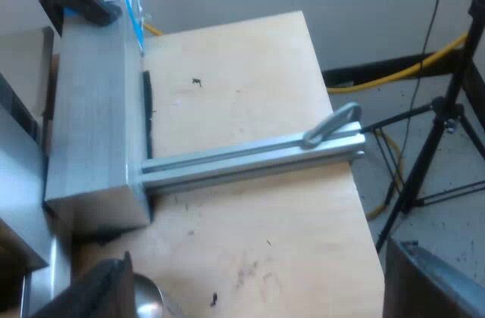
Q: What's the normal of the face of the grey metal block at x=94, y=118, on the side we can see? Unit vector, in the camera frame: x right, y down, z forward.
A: (-0.11, -0.61, -0.79)
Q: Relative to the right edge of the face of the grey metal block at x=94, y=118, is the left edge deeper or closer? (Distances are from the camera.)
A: deeper
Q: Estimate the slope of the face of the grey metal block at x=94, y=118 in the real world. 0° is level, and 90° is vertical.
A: 1°
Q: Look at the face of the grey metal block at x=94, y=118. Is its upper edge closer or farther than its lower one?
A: farther
